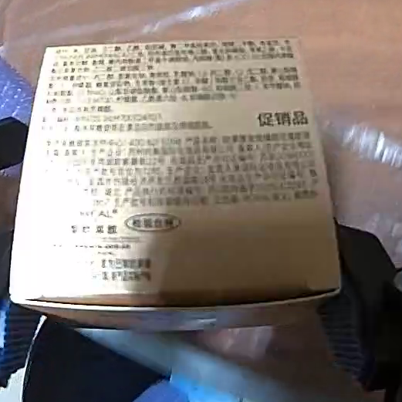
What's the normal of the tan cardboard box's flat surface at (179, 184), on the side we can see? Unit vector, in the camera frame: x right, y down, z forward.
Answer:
[-0.03, -0.35, -0.94]
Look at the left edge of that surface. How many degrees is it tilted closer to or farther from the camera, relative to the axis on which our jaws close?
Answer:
farther from the camera by 4°
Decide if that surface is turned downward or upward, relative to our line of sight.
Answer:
upward
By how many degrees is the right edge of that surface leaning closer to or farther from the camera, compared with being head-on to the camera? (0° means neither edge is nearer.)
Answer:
closer to the camera by 4°
